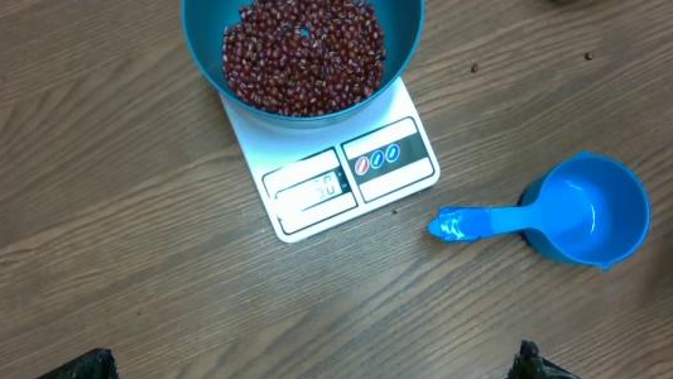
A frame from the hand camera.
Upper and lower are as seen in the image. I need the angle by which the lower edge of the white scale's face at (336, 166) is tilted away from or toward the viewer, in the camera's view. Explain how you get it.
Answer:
Normal (right, down, forward): [0.08, -0.11, -0.99]
Result: 10 degrees toward the viewer
